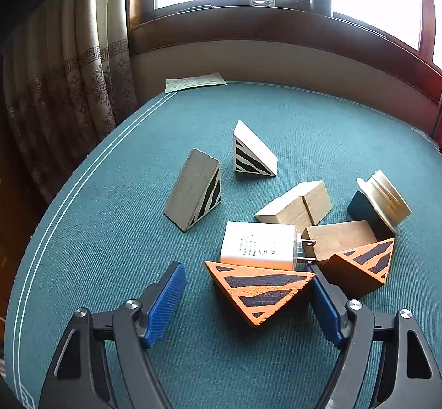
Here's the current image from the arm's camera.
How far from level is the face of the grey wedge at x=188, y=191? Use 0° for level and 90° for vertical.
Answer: 44 degrees
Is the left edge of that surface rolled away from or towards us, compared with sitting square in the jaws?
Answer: away from us
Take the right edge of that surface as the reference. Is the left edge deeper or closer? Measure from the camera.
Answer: deeper
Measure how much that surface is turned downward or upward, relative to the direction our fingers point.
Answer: upward by 15 degrees
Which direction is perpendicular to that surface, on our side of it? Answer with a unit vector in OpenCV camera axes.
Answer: x=-0.50, y=-0.04, z=-0.86
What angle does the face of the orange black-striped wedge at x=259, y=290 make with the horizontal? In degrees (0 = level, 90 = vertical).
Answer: 27 degrees
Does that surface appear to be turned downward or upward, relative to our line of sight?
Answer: upward
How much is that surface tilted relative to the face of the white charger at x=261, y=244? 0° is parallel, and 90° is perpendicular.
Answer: 28 degrees
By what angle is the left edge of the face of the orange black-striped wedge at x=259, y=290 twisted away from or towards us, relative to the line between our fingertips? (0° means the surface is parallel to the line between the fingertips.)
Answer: towards us by 2 degrees
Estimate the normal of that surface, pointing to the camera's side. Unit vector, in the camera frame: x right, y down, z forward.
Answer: x=0.00, y=-0.92, z=-0.39
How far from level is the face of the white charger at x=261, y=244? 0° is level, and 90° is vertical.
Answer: 2 degrees
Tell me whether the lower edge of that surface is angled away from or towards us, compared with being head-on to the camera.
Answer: towards us
